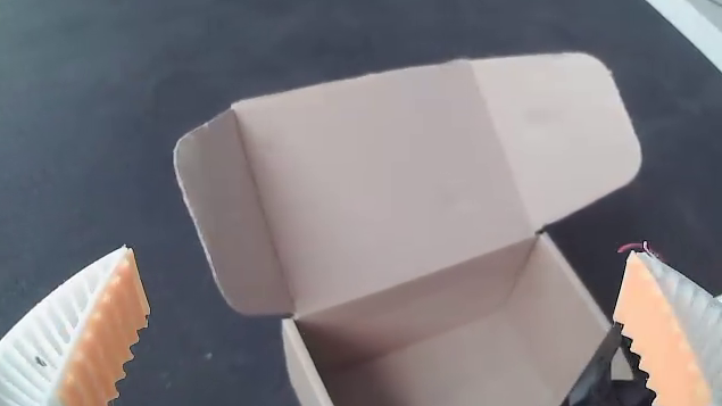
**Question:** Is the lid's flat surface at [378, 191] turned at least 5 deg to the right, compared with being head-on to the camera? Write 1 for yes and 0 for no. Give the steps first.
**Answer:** Normal (right, down, forward): (0.28, -0.22, -0.93)
Result: 1

